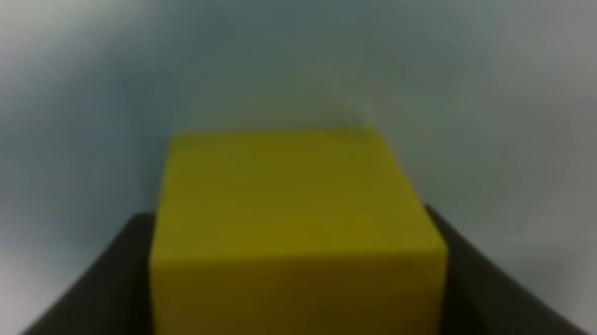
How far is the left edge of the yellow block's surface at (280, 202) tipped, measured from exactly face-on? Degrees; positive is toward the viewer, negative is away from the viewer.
2

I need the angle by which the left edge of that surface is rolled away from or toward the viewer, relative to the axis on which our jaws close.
1 degree away from the viewer

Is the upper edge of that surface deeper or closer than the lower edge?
deeper

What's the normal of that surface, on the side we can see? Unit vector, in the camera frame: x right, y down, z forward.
[0.04, -0.81, -0.58]

